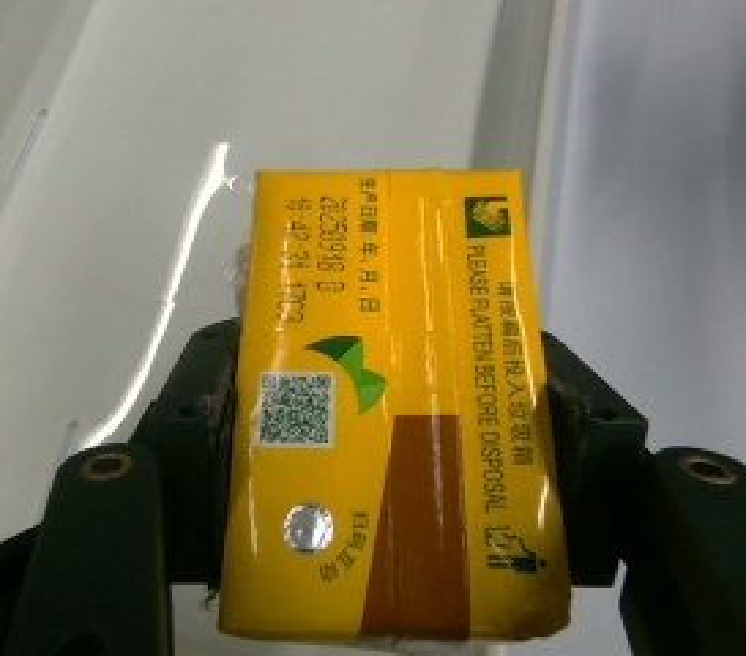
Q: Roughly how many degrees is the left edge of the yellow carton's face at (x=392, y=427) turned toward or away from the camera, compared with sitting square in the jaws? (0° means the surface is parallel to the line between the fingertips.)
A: 1° away from the camera
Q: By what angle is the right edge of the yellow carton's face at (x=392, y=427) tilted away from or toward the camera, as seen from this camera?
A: 6° away from the camera
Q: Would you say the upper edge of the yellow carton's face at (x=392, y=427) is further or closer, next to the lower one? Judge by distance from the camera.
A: further
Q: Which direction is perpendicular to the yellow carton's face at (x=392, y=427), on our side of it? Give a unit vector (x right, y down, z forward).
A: (0.06, -0.38, -0.92)
